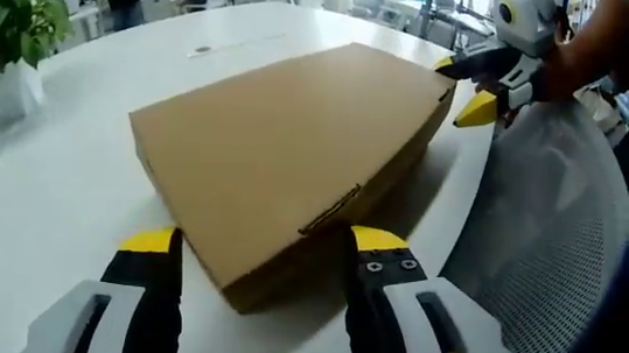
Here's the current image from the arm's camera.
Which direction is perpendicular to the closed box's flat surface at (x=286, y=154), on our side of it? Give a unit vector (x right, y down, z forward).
x=0.13, y=-0.67, z=-0.73
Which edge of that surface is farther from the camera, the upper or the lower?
The upper edge
